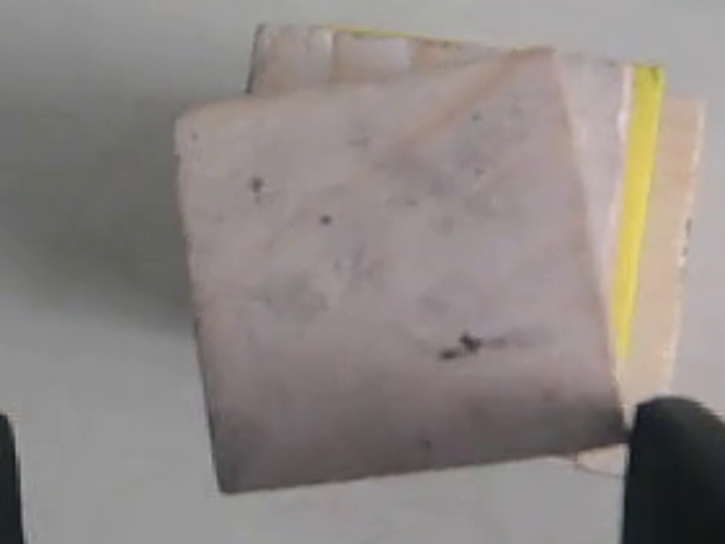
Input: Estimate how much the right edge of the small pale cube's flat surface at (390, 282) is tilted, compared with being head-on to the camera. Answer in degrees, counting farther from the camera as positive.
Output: -6
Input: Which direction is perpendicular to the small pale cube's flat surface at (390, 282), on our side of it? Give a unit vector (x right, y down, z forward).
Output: (-0.13, 0.00, -0.99)
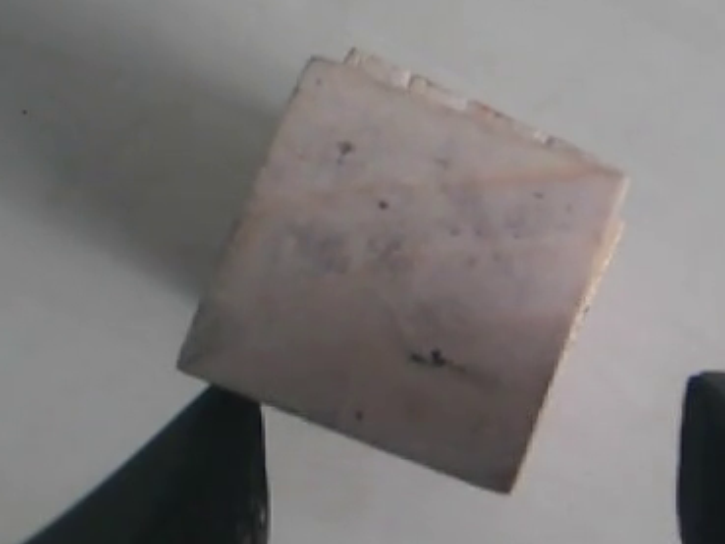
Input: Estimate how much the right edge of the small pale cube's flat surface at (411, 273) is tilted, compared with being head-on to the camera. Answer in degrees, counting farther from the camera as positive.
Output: -1
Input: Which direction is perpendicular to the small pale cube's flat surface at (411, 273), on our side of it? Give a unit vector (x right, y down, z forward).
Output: (-0.07, -0.04, -1.00)
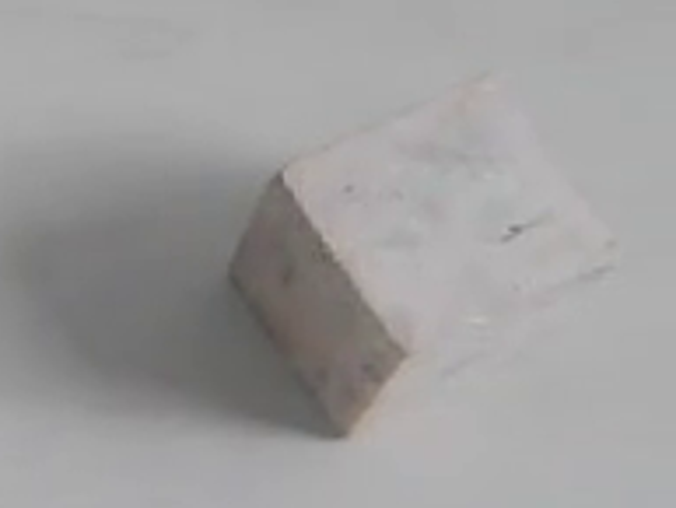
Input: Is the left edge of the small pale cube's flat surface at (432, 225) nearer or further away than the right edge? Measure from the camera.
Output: nearer
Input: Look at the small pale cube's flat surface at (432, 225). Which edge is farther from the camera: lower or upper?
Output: the upper edge
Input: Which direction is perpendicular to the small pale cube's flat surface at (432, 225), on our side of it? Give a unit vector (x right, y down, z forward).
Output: (0.22, -0.43, -0.88)
